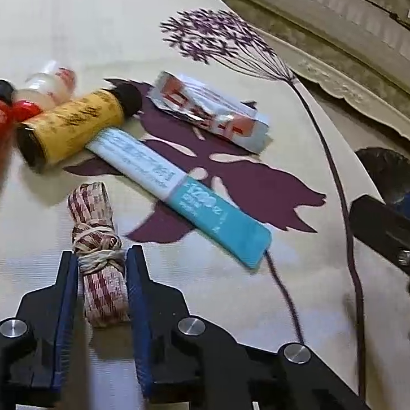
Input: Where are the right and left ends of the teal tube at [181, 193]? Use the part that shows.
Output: [267, 254] and [94, 133]
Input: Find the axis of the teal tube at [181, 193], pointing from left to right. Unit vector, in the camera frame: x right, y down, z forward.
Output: x=0.82, y=0.57, z=-0.02
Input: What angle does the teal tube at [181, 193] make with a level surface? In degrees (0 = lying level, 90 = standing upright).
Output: 4°
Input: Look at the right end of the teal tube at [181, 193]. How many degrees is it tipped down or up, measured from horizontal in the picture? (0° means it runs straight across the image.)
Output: 35° down
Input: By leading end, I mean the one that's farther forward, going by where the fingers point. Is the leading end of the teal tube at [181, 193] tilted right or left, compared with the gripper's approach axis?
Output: left
